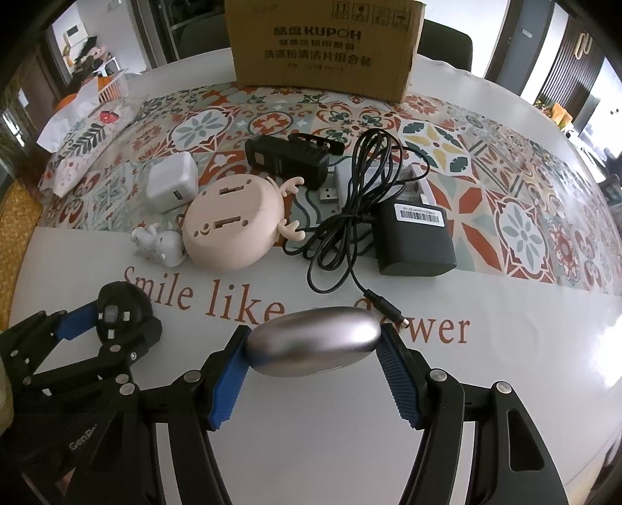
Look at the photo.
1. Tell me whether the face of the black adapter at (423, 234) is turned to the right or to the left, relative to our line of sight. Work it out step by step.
Normal (right, down, forward): x=0.14, y=-0.31, z=-0.94
Result: right
